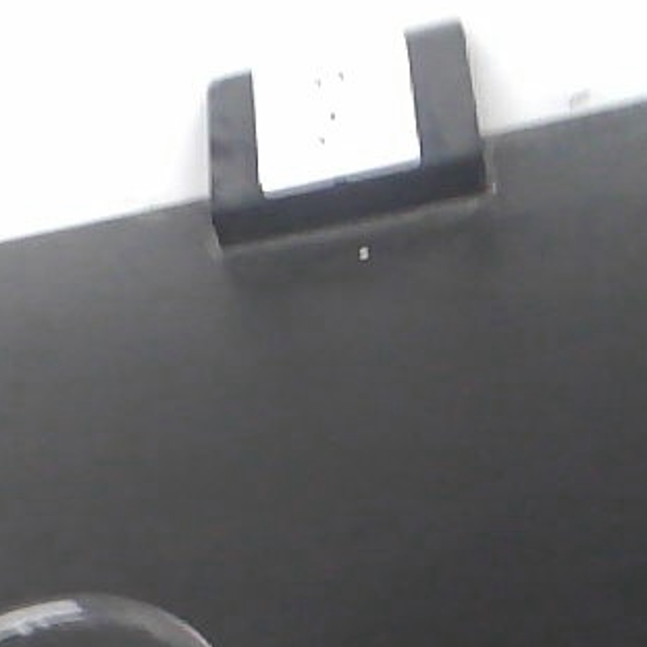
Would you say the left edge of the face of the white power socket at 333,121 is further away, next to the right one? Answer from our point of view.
Yes
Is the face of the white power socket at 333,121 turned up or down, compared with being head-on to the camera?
Up
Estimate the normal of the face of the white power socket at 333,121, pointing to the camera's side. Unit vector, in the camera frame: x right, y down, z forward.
x=-0.23, y=-0.48, z=-0.84
